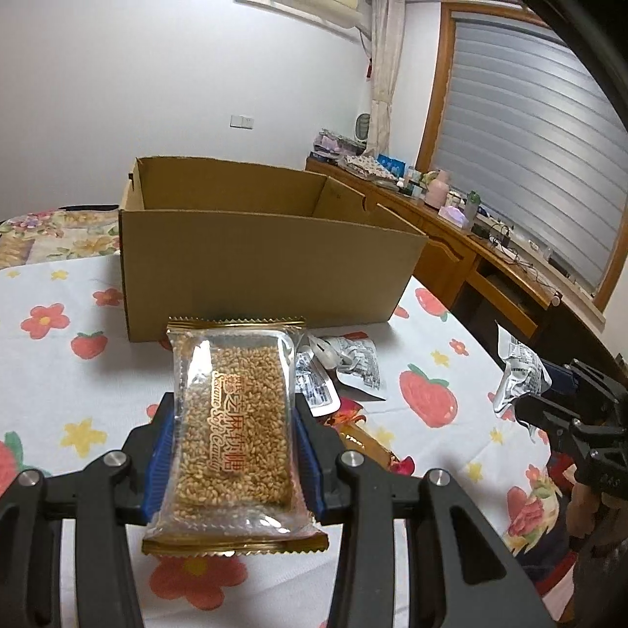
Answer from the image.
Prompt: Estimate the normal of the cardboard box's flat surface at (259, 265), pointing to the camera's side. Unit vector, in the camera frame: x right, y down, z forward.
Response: x=0.43, y=0.66, z=-0.62

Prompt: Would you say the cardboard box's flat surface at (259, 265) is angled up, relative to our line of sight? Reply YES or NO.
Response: NO

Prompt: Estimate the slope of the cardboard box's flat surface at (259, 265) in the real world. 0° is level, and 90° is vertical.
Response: 87°

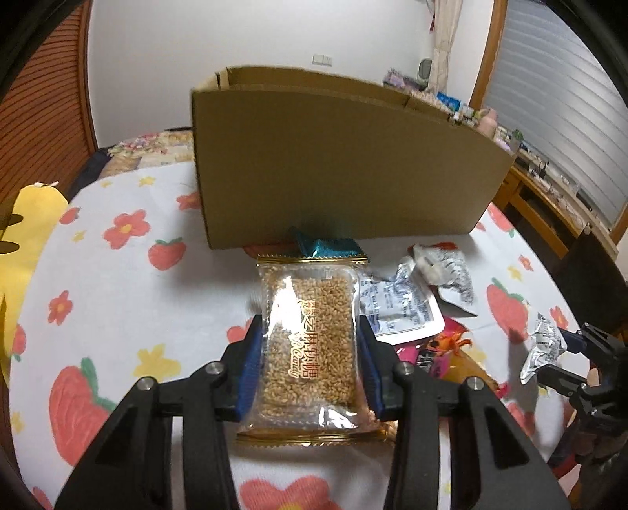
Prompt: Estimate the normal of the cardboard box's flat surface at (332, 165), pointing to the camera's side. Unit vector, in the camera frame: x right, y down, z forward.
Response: x=0.25, y=0.76, z=-0.60

